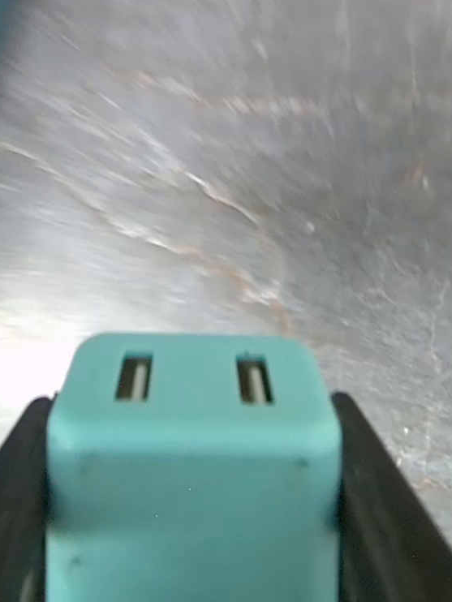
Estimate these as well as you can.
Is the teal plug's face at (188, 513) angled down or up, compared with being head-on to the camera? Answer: down
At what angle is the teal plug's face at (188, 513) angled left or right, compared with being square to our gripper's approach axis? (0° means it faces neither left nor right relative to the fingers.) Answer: 1 degree left
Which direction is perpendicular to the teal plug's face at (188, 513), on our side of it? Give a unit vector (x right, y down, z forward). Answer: x=0.04, y=0.46, z=-0.89
